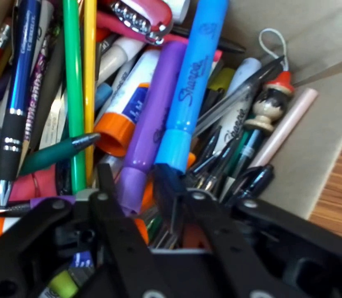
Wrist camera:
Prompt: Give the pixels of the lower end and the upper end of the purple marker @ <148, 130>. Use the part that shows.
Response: <122, 213> and <177, 41>

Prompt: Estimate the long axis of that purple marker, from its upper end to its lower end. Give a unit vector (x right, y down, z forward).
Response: x=-0.25, y=0.89, z=-0.39

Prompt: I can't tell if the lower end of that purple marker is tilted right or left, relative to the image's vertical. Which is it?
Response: left

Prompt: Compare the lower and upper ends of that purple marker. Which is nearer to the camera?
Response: lower

